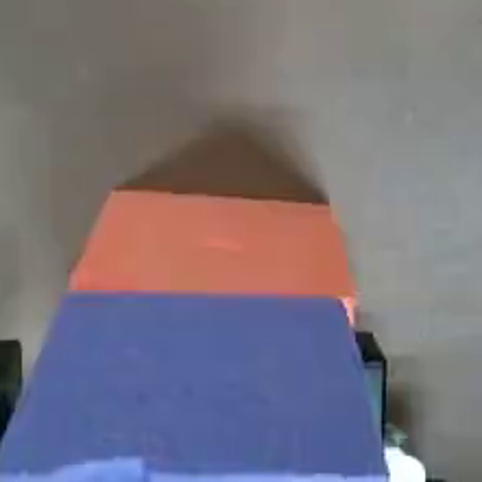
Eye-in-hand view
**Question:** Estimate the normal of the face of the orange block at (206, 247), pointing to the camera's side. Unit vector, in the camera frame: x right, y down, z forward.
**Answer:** x=0.09, y=-0.94, z=-0.33

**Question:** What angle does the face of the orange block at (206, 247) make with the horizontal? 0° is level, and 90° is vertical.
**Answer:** 87 degrees

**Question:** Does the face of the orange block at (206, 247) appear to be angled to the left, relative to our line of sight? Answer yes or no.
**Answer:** no

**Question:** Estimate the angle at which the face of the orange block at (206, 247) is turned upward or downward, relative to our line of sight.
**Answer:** 70 degrees up

